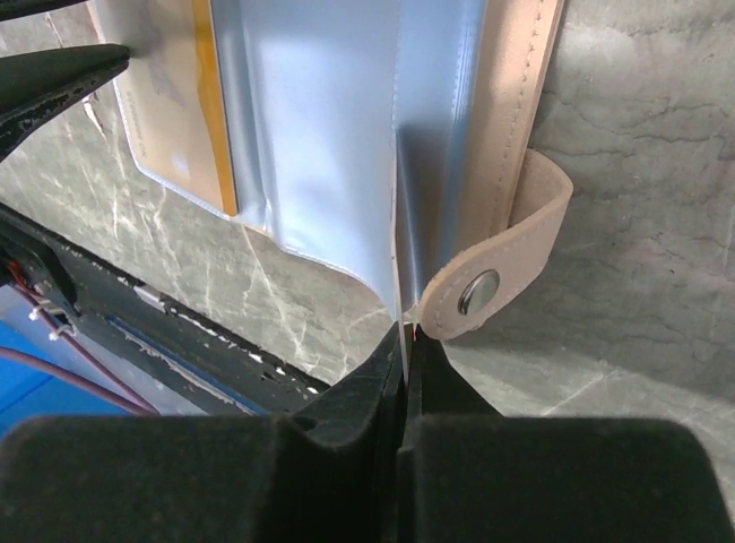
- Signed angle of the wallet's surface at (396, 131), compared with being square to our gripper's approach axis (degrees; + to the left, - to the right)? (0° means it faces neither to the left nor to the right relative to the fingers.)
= 31
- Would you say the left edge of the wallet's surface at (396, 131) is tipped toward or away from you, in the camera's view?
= Away.
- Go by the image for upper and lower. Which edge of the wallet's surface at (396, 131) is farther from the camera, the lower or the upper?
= The lower edge.
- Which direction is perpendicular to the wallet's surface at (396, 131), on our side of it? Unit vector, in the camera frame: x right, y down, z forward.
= [-0.60, 0.52, -0.60]
